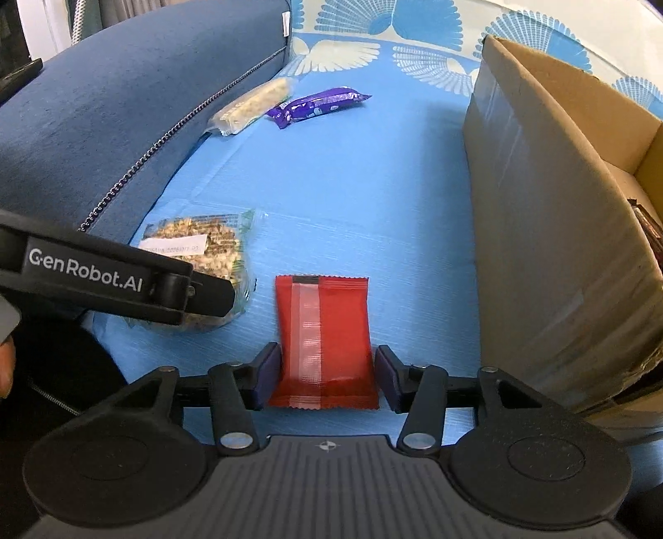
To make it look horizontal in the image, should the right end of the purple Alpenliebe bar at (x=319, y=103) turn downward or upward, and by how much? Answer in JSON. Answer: {"turn": "down", "degrees": 16}
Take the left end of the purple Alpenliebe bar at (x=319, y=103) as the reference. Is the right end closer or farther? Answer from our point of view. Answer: farther
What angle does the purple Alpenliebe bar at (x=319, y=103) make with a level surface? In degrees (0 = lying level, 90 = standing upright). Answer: 6 deg
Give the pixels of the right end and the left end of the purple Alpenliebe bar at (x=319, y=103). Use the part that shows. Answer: (x=369, y=90) and (x=269, y=120)
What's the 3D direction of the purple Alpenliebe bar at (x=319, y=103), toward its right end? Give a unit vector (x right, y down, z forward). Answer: (0.91, -0.39, 0.13)
